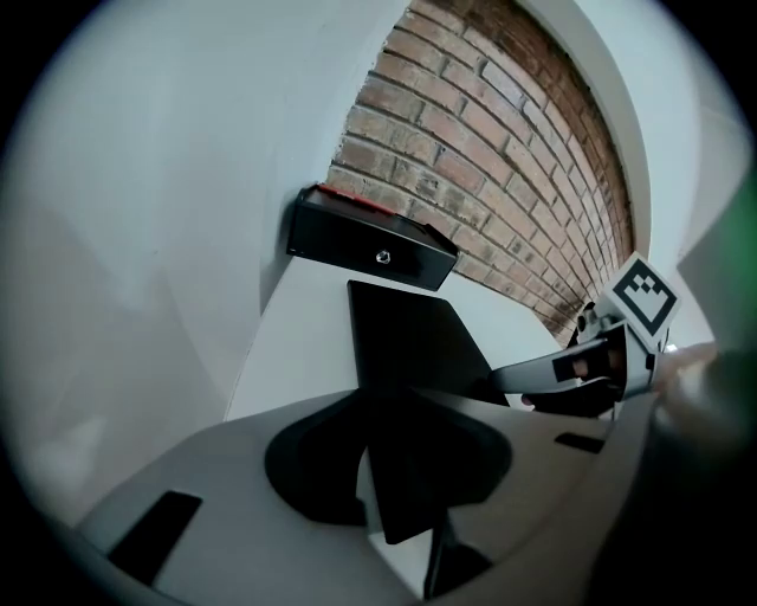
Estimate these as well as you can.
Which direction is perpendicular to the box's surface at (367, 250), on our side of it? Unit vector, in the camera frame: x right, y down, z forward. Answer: [0.18, 0.62, -0.76]
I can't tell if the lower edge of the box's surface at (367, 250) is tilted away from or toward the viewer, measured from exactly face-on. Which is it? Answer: Away
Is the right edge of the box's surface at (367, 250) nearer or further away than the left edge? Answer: Further away
